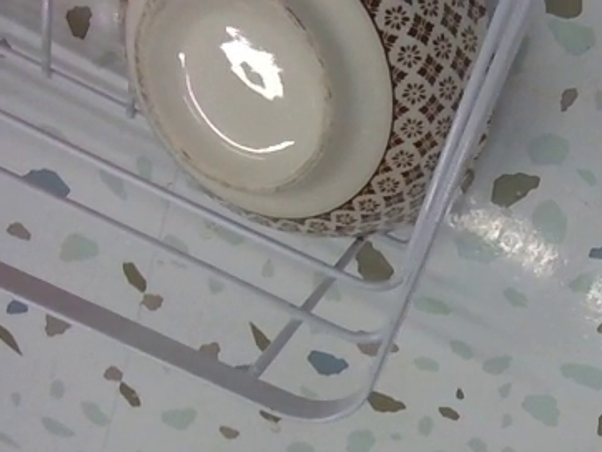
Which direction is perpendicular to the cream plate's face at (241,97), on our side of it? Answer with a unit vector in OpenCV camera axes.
(-0.43, 0.28, -0.86)

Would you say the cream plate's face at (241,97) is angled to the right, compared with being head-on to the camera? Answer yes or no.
No

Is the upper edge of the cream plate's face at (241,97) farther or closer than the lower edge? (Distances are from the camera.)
Closer

